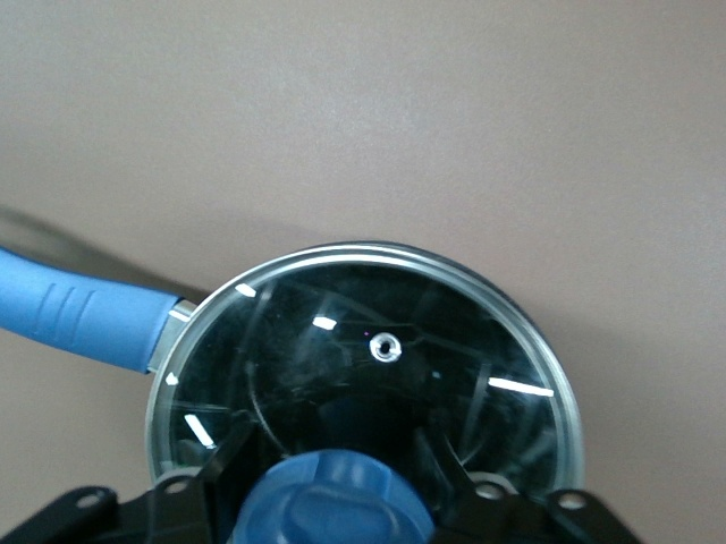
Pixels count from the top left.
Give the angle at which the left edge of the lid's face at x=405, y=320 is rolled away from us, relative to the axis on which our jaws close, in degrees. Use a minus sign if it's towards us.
5
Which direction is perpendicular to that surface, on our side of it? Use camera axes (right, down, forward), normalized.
(-0.09, 0.06, -0.99)
